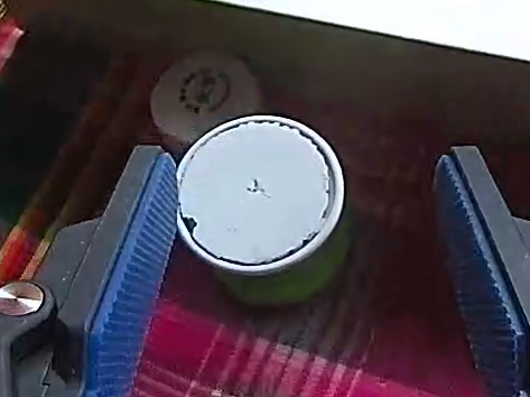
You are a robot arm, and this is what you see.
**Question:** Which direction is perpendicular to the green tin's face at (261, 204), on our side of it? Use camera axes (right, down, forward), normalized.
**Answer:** x=-0.18, y=-0.39, z=-0.90

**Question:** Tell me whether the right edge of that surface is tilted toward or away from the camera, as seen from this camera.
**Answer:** toward

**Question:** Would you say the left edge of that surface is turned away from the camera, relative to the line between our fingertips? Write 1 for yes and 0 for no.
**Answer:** 1

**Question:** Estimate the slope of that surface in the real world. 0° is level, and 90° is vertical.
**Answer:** 4 deg

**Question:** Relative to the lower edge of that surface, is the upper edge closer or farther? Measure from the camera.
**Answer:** farther

